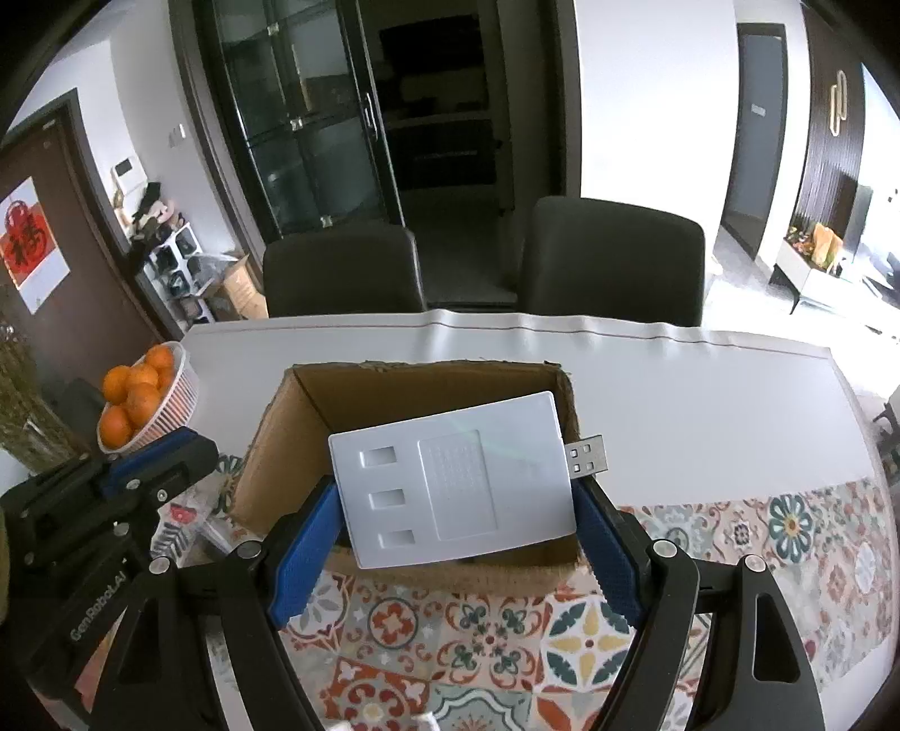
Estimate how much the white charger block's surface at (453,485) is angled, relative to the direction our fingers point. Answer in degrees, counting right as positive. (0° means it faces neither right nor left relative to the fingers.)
-4
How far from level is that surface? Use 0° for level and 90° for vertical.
33 degrees
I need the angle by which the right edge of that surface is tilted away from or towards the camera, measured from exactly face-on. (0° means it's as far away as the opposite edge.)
Towards by 4 degrees
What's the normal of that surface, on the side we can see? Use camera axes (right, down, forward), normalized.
(-0.08, -0.17, -0.98)
